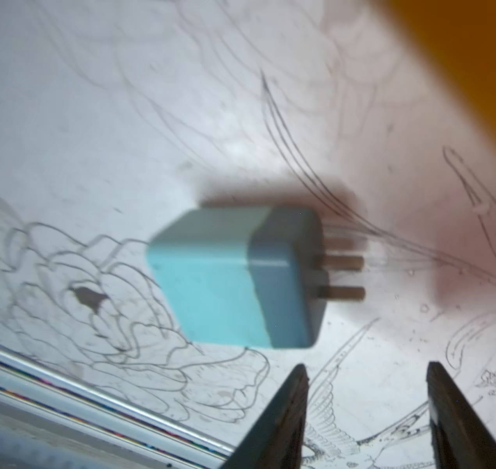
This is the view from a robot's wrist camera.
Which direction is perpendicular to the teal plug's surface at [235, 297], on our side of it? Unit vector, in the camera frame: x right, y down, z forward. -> (-0.42, 0.48, -0.77)
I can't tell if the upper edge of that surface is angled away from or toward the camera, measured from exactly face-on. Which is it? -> Toward
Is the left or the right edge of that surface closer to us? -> Right
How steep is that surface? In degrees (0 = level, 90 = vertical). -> 3°
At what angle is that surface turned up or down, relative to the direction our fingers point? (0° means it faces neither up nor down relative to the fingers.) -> Down by 2°
